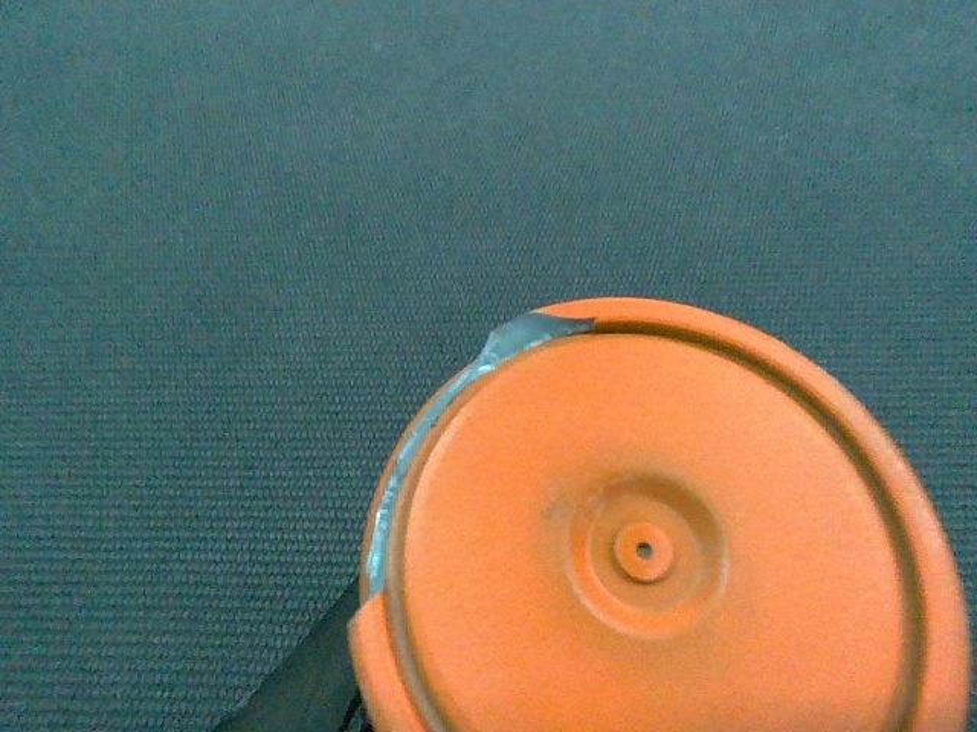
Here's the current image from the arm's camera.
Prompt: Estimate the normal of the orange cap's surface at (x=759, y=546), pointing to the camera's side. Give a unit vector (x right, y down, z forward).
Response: (-0.05, -0.27, -0.96)

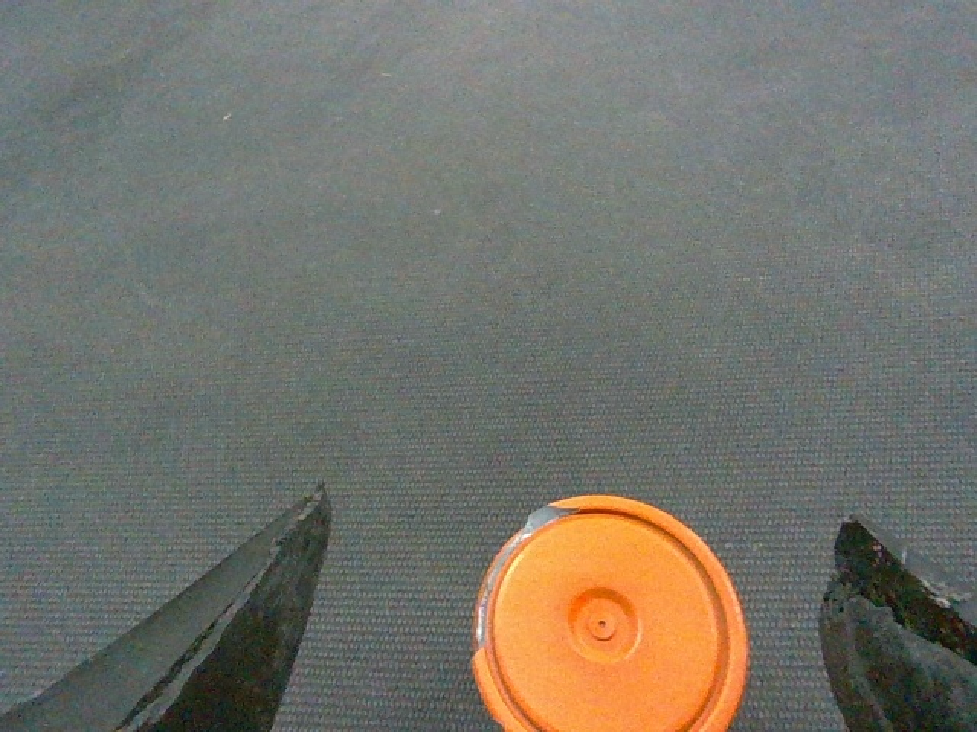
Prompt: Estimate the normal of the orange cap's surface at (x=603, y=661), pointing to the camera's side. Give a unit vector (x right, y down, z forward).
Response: (-0.11, -0.56, -0.82)

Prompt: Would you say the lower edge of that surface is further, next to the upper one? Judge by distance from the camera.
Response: No

